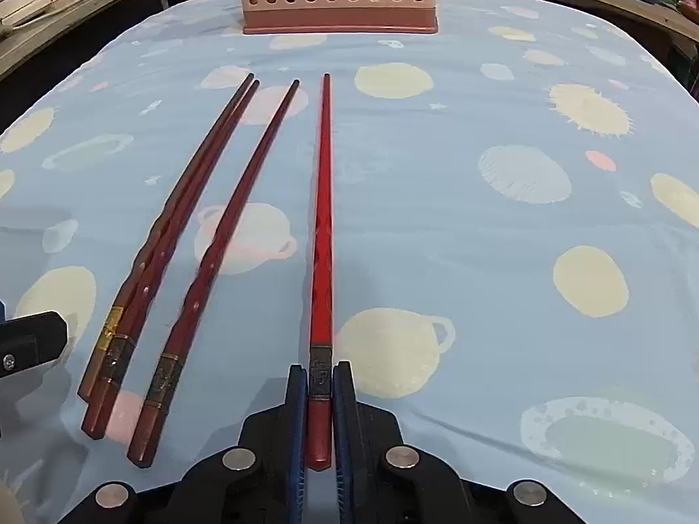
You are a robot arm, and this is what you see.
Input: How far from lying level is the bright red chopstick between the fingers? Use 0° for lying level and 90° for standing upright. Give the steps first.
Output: Ends: upper 325,74; lower 318,470
Axis, lower to upper (right, down, forward): [-0.03, -0.75, 0.66]
Up: [-0.04, -0.63, -0.77]
Result: 2°
